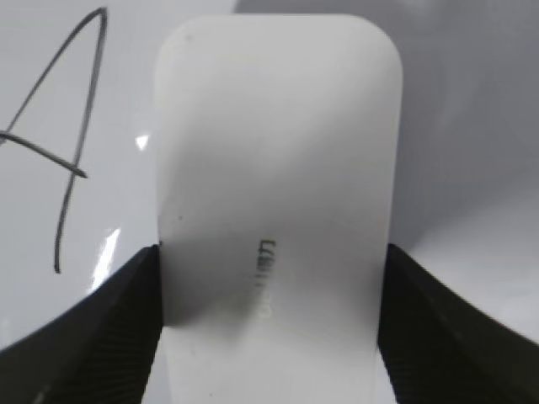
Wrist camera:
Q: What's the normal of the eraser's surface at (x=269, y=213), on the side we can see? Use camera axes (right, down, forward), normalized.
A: [-0.07, 0.25, -0.96]
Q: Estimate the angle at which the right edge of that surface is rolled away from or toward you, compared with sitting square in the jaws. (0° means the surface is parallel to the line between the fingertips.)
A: Toward by 5°
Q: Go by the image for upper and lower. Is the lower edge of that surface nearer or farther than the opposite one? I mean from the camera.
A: Farther
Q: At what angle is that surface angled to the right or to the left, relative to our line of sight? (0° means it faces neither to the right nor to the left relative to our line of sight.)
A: Left by 4°
